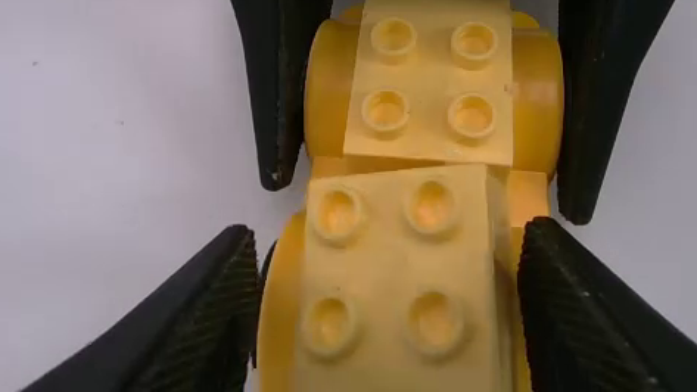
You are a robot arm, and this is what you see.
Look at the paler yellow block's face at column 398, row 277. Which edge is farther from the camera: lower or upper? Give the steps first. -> Normal (right, down, forward): (-0.17, -0.31, -0.94)
Result: The upper edge
